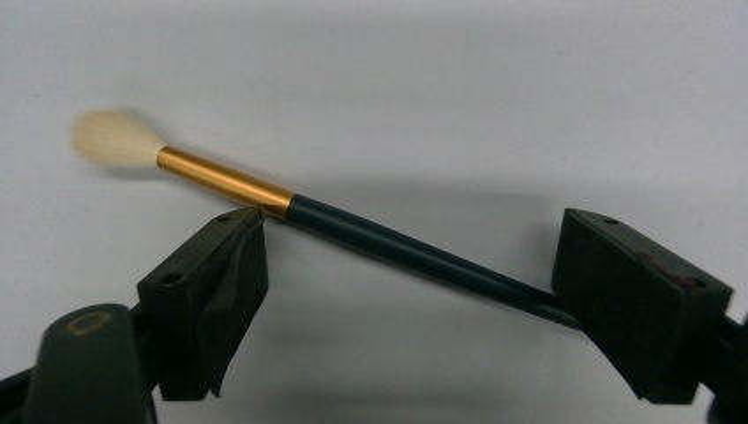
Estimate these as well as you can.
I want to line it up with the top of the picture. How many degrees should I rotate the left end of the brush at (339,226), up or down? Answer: turn it 22 degrees down
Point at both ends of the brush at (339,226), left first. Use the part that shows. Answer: (75,121) and (580,321)
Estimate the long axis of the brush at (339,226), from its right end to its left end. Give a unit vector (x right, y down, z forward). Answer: x=-0.93, y=-0.36, z=0.03
